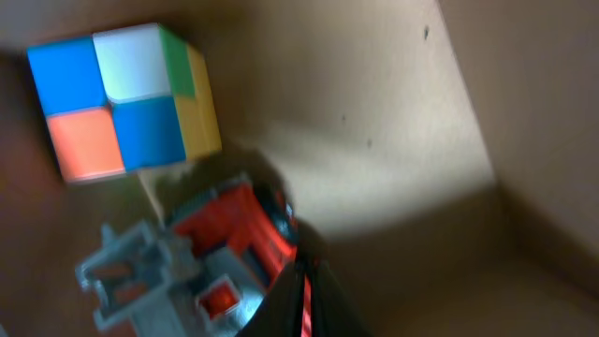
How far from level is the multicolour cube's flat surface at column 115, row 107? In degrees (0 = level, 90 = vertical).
1°

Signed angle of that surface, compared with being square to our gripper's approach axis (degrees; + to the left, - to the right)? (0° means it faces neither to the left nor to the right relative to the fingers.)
-1

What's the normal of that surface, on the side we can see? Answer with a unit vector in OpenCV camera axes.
x=0.01, y=0.15, z=-0.99

